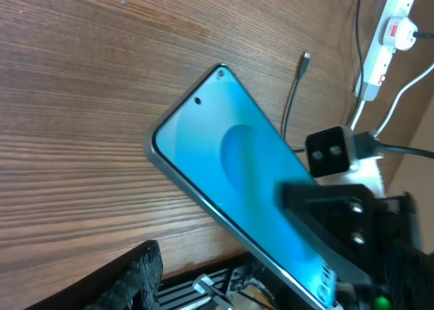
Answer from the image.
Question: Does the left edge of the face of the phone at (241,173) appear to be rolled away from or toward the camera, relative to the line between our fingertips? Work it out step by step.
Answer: Normal (right, down, forward): (0.60, -0.17, -0.78)
Line between the fingertips: (0.98, 0.01, -0.21)
Result: Toward.

